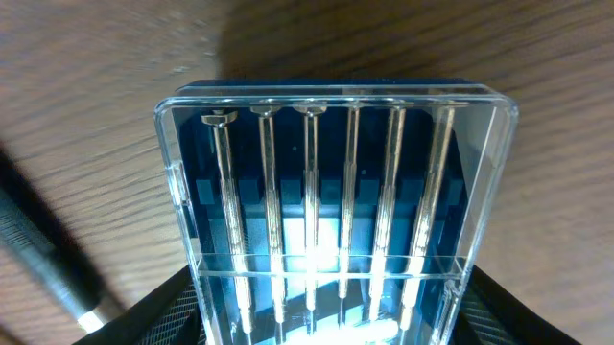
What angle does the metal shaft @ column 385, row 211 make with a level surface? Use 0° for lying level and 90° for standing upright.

4 deg.

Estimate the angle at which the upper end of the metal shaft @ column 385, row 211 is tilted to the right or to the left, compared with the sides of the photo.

7 deg right.

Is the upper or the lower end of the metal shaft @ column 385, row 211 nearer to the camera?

Upper.

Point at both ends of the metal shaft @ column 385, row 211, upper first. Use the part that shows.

column 398, row 107 and column 372, row 320

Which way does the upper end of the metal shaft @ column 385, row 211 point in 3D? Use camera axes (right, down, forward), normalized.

x=0.00, y=-0.92, z=-0.40

